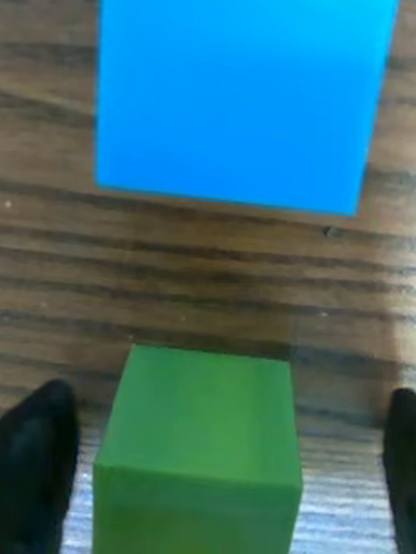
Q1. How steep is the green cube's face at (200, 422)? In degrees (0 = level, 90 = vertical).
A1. 90°

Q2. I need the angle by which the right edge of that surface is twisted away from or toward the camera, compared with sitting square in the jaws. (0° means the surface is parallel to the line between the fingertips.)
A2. 6° away

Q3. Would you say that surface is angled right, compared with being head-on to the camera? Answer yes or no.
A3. Yes

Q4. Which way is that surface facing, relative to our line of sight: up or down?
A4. Up

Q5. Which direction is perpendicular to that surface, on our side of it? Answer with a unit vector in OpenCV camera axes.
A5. [0.12, -0.89, -0.43]

